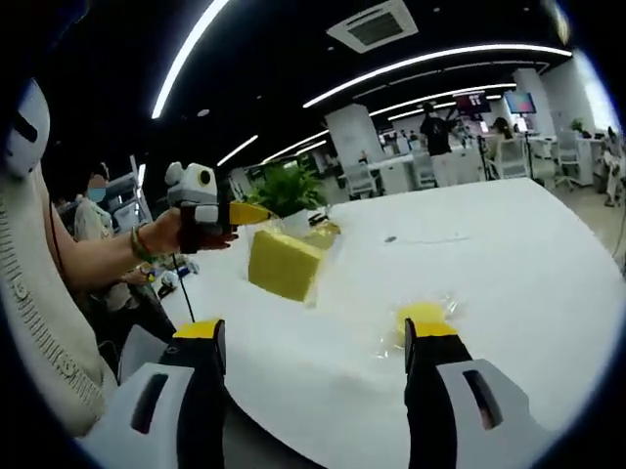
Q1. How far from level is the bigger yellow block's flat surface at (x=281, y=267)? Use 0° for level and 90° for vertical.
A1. 71°

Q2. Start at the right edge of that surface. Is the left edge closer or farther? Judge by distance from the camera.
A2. Farther

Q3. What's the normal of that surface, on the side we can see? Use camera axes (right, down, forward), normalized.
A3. (-0.26, 0.05, -0.96)

